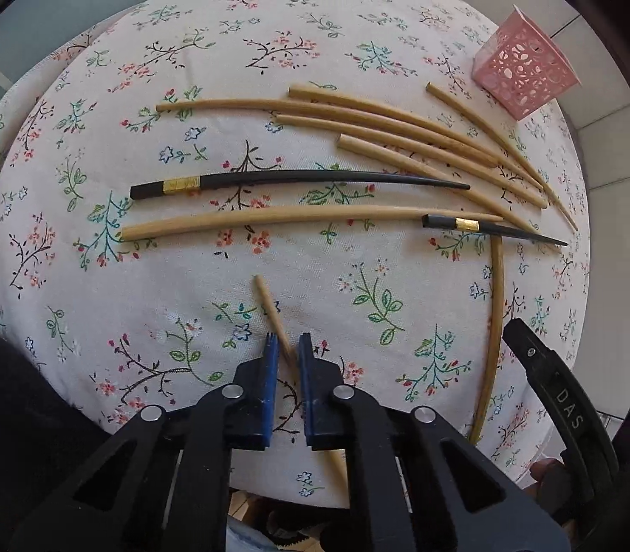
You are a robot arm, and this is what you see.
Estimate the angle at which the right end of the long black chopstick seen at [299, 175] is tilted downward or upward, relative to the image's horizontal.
Upward by 1°

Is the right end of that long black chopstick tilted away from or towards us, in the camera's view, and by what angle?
Away from us by 13°

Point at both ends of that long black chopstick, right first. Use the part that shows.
[470, 188] and [129, 194]

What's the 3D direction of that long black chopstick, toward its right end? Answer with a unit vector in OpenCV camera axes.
[0.98, -0.07, 0.18]

